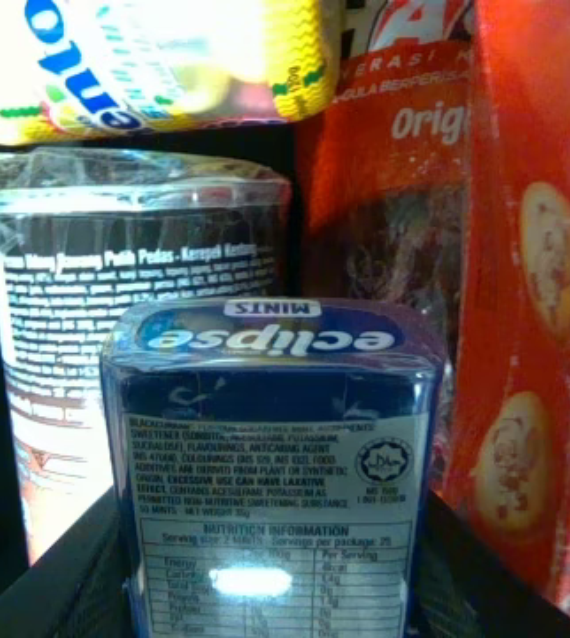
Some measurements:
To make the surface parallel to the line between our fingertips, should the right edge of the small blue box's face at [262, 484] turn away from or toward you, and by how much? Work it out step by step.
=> Normal (right, down, forward): (0.01, 0.31, -0.95)
Line between the fingertips: (1.00, 0.01, 0.03)
Result: Turn it 1 deg away from me
